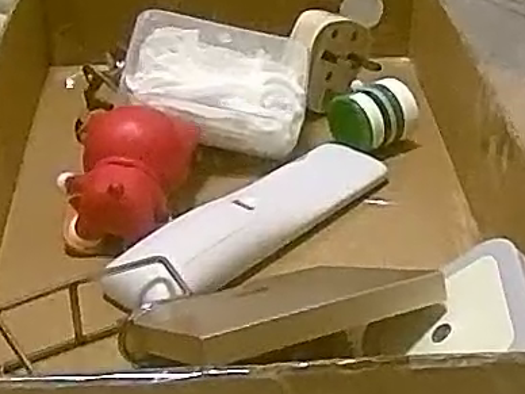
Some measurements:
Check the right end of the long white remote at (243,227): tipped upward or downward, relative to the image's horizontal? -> Up.
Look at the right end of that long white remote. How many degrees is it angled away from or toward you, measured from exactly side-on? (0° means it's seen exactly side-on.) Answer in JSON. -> {"direction": "away", "degrees": 44}
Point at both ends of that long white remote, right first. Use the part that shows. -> (378,153) and (109,303)
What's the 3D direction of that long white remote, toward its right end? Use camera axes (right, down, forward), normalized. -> [0.63, -0.34, 0.70]
